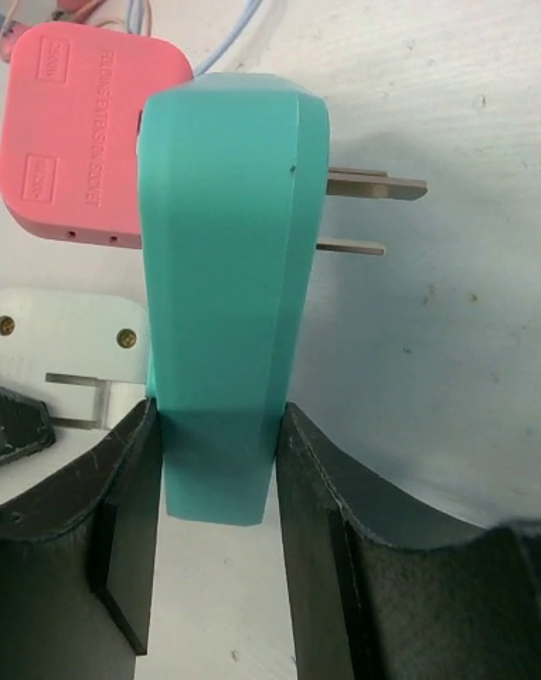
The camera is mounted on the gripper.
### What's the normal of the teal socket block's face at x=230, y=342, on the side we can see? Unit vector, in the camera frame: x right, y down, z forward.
(0.02, 0.68, -0.73)

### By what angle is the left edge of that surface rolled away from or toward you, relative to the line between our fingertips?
Away by 2 degrees

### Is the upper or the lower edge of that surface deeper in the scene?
Lower

